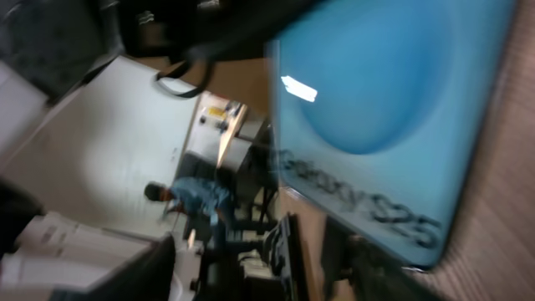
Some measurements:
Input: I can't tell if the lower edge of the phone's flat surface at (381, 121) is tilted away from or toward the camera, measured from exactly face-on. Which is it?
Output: Away
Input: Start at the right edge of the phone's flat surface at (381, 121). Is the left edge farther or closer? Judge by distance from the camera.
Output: Farther
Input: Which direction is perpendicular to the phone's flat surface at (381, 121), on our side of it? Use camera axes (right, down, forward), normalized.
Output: [-0.81, 0.24, -0.54]
